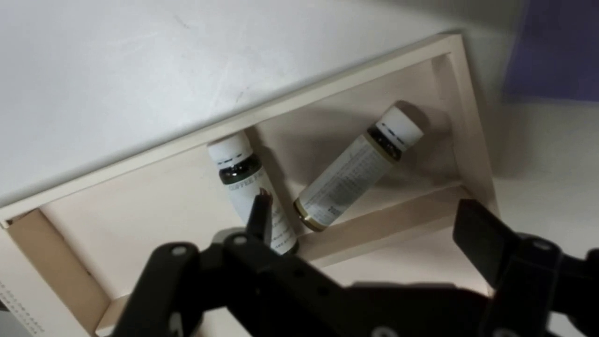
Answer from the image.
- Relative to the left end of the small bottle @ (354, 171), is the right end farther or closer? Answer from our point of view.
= closer
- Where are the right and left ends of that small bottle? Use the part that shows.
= (408, 118) and (303, 223)
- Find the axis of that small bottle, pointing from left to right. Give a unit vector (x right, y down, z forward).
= x=0.65, y=-0.70, z=-0.30
